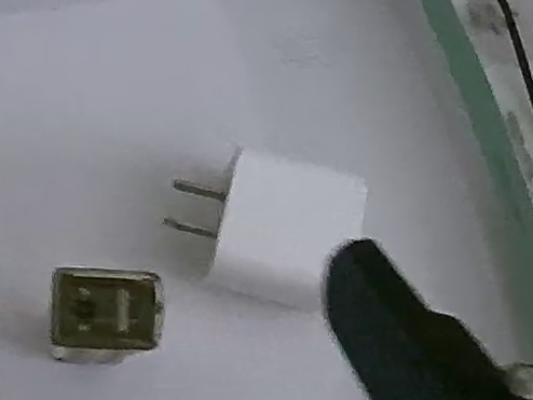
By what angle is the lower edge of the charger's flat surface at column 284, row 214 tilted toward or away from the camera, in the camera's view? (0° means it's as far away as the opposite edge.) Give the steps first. Normal (right, down, forward): x=0.21, y=-0.28, z=-0.93
Result: toward by 16°
